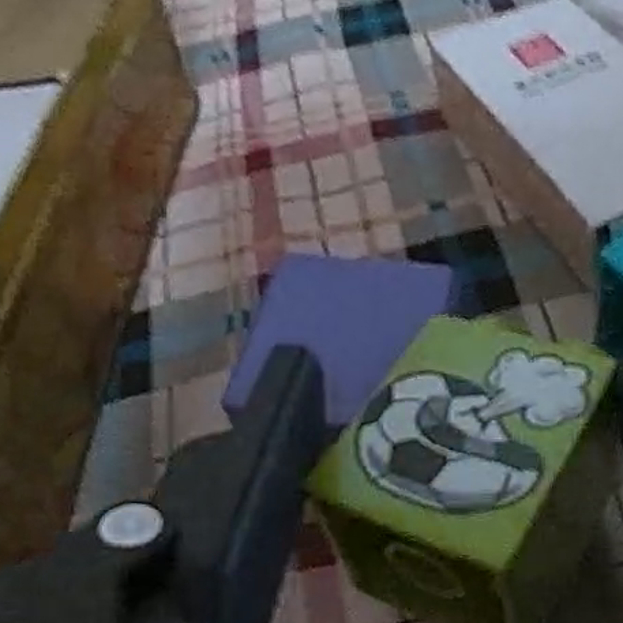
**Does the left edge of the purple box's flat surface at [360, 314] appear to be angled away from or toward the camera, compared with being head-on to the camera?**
Away.

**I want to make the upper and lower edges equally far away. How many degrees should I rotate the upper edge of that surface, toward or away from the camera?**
Turn it 44 degrees toward the camera.

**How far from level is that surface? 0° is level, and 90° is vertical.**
7 degrees.

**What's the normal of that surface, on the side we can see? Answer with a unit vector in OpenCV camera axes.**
(-0.21, -0.69, -0.70)

